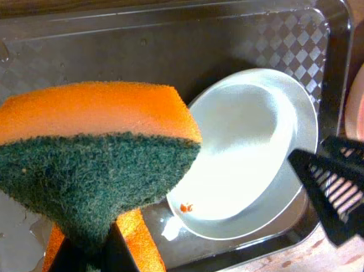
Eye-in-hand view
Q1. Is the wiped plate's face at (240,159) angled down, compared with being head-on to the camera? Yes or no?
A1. Yes.

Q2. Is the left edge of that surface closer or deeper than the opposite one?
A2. Closer.

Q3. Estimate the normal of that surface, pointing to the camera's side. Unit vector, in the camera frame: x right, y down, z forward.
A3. x=0.50, y=0.26, z=-0.82

